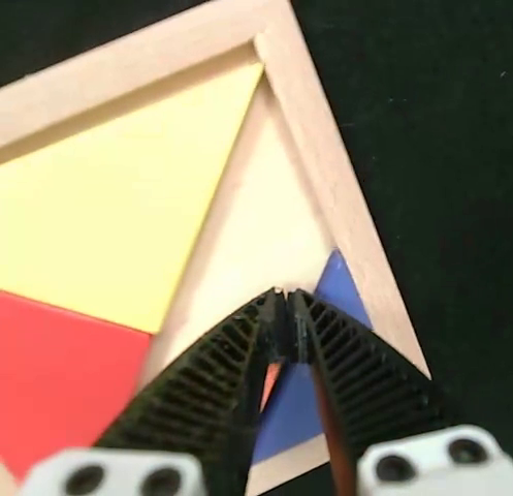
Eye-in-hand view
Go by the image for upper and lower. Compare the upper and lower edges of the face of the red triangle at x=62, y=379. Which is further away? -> The lower edge
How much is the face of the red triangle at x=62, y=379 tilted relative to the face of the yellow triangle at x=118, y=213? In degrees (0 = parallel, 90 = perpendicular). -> 1°
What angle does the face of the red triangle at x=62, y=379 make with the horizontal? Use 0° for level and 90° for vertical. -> 1°
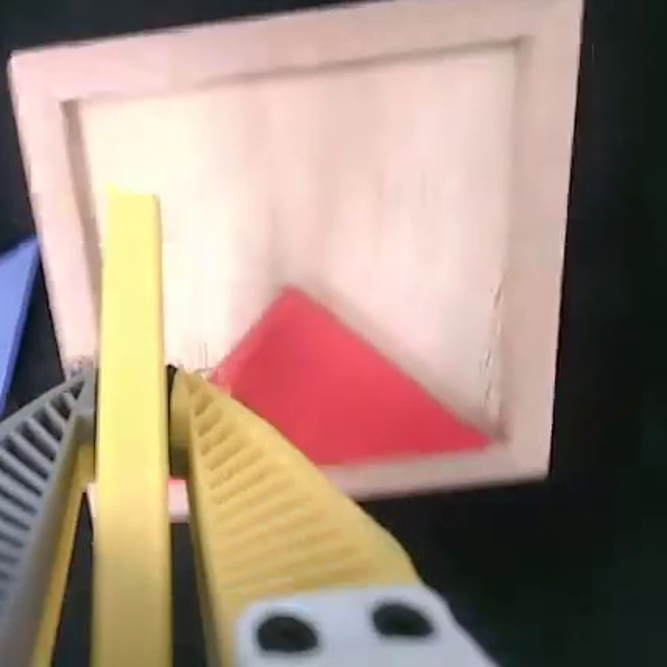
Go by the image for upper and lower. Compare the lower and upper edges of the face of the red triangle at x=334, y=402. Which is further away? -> The lower edge
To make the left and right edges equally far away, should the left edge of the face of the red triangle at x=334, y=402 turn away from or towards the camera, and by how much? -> Turn it away from the camera by 10°
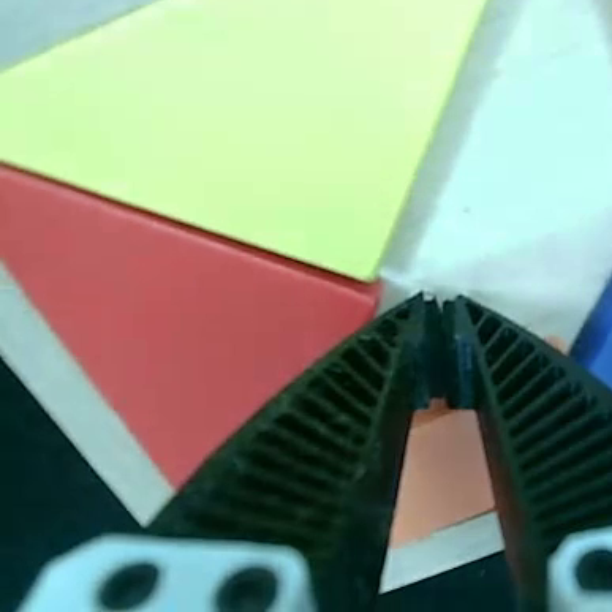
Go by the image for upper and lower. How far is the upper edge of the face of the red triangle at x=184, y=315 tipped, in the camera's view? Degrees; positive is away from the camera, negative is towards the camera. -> -31
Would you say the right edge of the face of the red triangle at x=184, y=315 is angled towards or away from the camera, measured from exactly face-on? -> Towards the camera
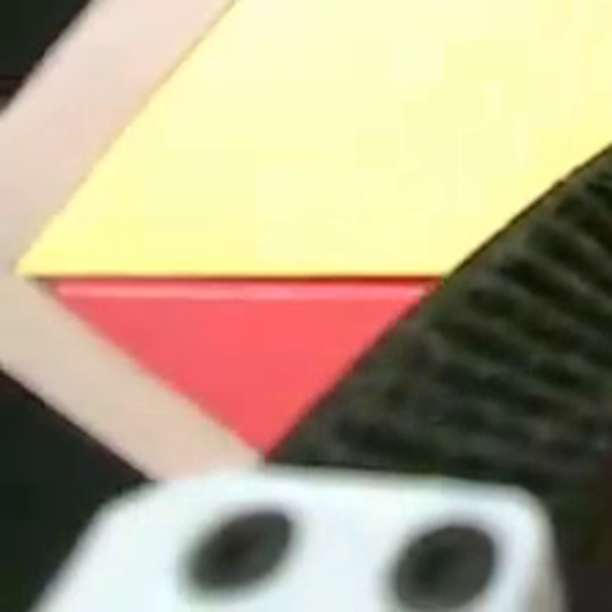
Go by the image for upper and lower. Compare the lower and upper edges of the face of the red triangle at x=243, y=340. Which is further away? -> The lower edge
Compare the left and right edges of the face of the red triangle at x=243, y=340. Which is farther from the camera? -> The left edge
